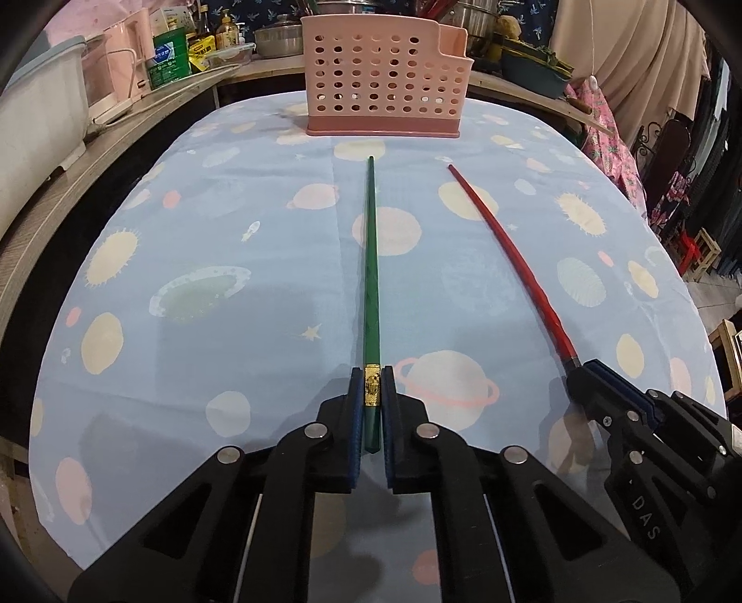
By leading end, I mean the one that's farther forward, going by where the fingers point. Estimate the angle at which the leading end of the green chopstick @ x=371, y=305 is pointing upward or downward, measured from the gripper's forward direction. 39° up.
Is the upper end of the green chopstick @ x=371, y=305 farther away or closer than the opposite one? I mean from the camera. Farther away.
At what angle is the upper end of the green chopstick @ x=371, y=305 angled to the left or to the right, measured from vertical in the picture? 1° left.
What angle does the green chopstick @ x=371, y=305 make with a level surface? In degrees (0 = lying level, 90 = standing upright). 2°.
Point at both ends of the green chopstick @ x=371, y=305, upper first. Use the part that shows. x=370, y=156 and x=372, y=453
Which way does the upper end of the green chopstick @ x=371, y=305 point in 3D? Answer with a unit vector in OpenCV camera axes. (-0.01, -0.82, 0.58)
